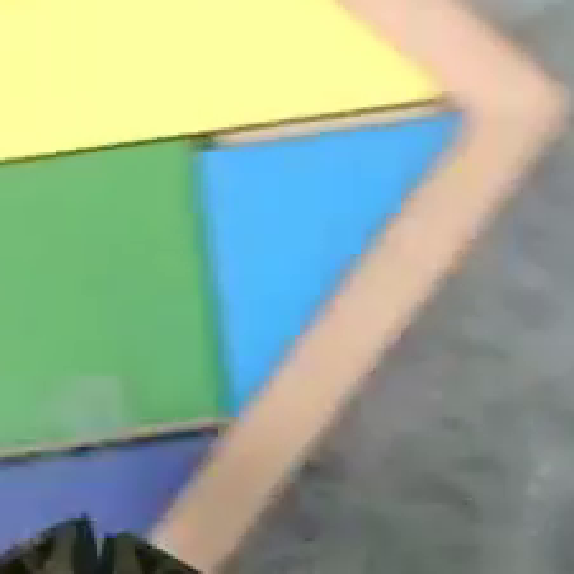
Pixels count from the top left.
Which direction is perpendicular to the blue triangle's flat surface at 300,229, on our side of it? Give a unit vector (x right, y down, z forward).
x=0.19, y=0.02, z=-0.98
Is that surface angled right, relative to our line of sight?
yes
